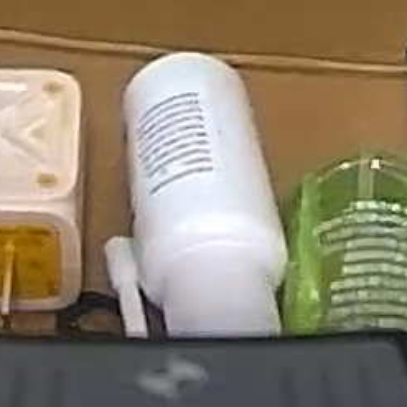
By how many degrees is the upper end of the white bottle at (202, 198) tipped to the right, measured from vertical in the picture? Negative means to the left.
-8

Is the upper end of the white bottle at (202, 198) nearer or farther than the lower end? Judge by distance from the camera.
Farther

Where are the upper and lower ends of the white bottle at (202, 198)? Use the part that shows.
(182, 52) and (221, 343)

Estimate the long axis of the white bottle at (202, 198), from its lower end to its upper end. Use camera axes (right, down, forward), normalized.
x=-0.10, y=-0.72, z=0.69

